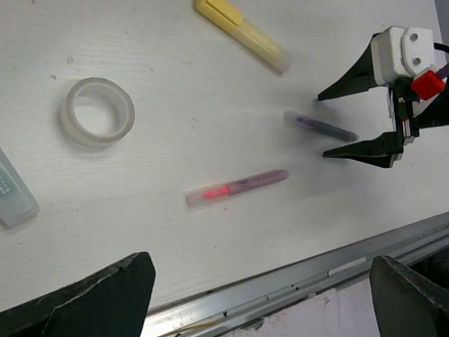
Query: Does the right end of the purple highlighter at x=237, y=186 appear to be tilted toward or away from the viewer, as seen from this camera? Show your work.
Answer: Ends: right x=288, y=173; left x=186, y=201
Axis, left to right (right, down, forward): [0.81, -0.20, 0.55]
Result: Away
